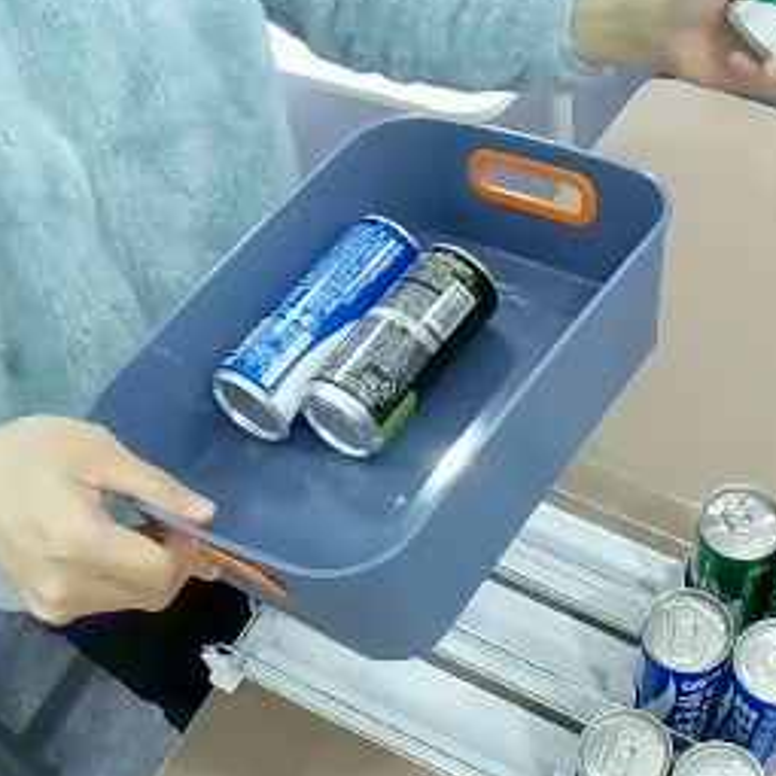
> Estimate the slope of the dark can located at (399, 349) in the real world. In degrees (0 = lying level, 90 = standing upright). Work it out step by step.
Ends: upper (476, 261); lower (323, 438)
Axis, lower to upper (right, down, forward): [0.58, -0.69, 0.43]
Up: [-0.15, -0.61, -0.78]
Result: 0°.
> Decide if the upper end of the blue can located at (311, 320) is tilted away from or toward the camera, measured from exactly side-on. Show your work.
Ends: upper (396, 223); lower (229, 418)
Axis, lower to upper (right, down, forward): [0.55, -0.71, 0.43]
Result: Away from the camera.
